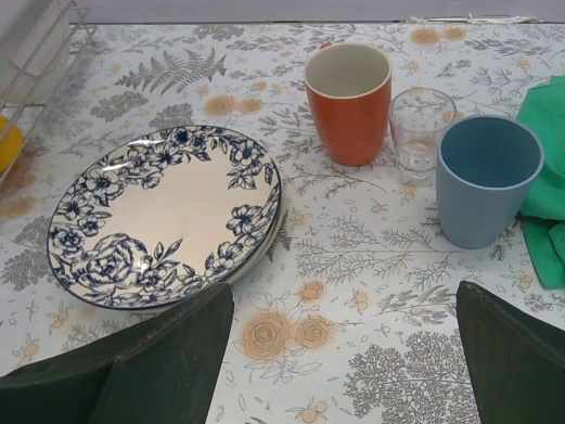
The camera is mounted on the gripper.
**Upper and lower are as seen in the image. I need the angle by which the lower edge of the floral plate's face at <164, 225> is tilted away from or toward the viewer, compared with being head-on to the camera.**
40 degrees toward the viewer

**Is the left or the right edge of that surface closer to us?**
The right edge

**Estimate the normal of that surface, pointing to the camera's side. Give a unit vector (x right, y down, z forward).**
(-0.17, -0.62, -0.76)

